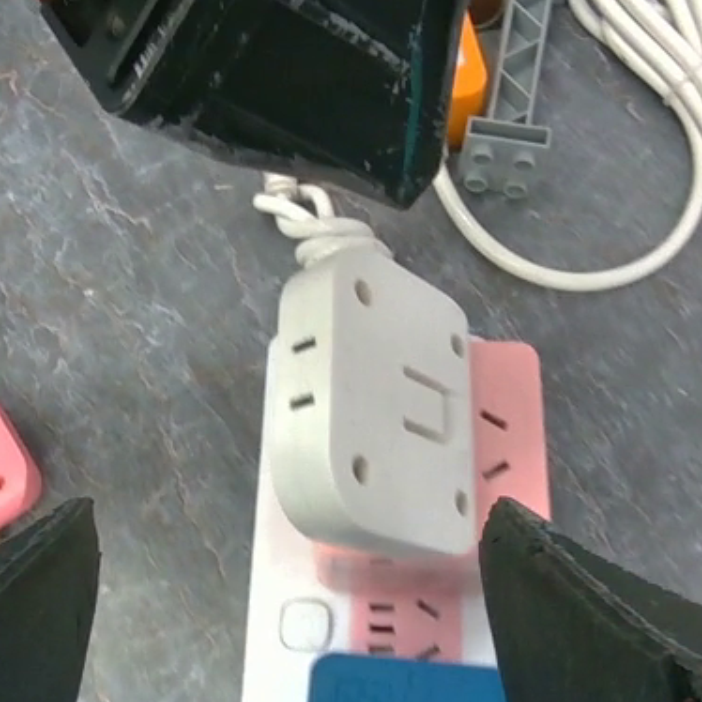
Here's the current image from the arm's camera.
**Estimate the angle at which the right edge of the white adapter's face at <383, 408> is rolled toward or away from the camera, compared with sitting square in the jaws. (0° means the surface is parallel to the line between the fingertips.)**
away by 45 degrees

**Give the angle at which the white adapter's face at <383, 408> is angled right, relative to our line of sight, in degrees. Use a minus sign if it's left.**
52

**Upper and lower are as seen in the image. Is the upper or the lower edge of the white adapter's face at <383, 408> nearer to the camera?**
lower

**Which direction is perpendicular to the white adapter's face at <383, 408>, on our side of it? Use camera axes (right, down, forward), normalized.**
[0.75, -0.27, -0.61]

